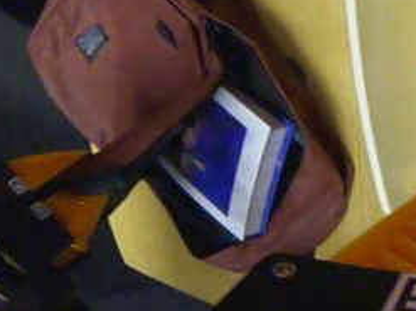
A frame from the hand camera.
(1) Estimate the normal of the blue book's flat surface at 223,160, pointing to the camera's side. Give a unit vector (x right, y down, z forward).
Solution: [-0.76, 0.28, -0.59]
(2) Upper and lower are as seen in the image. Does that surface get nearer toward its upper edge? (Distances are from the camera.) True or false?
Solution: True.
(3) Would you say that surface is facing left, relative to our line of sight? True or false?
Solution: True.
